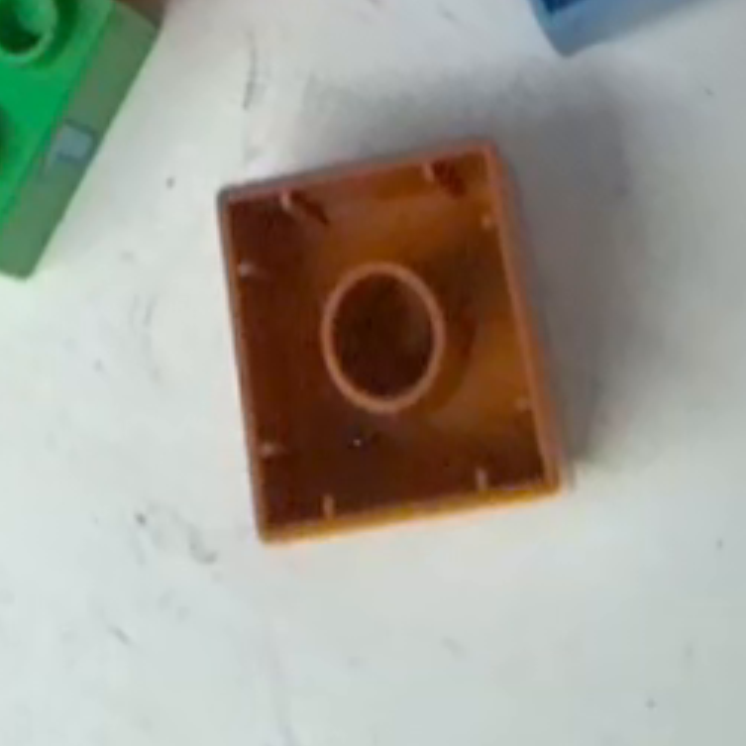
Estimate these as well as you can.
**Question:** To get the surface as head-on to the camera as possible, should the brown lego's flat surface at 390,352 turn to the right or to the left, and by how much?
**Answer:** Turn it 7° right.

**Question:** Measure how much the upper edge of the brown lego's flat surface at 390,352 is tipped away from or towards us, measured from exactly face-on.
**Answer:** 9° away.

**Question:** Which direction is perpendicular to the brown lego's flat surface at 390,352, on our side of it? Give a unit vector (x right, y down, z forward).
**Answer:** (-0.12, -0.14, -0.98)

